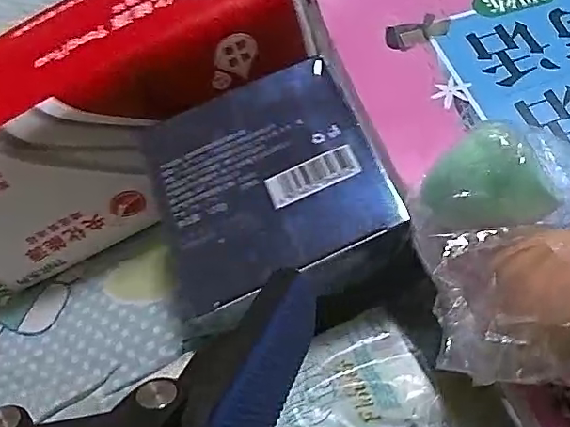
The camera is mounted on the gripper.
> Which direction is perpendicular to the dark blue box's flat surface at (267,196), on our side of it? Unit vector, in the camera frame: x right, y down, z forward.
[-0.20, -0.39, -0.90]
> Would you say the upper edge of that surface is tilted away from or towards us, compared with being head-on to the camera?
away
